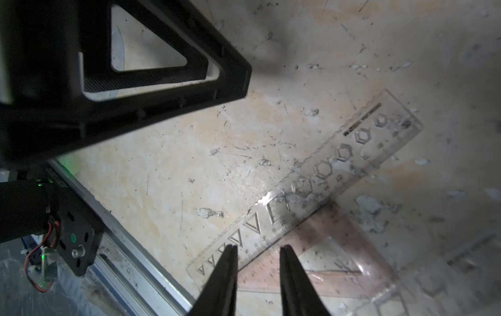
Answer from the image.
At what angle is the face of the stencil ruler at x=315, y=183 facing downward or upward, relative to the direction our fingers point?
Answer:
24 degrees up.
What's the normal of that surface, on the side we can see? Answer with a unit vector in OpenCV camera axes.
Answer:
x=-0.37, y=0.06, z=-0.93
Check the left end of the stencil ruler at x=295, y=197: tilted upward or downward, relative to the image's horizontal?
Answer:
Down.
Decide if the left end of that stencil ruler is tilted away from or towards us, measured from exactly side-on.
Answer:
Away.
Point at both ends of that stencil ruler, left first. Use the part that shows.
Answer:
x=189, y=276 and x=410, y=110
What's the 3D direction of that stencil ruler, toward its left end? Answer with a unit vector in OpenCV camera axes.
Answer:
x=-0.72, y=0.61, z=0.33
